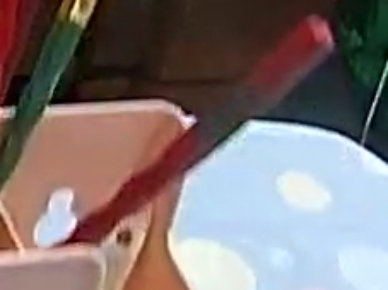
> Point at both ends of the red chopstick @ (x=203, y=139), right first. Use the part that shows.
(x=330, y=27) and (x=70, y=246)
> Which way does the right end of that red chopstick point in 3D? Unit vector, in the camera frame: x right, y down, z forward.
(0.67, -0.53, -0.51)
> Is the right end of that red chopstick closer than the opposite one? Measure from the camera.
Yes.
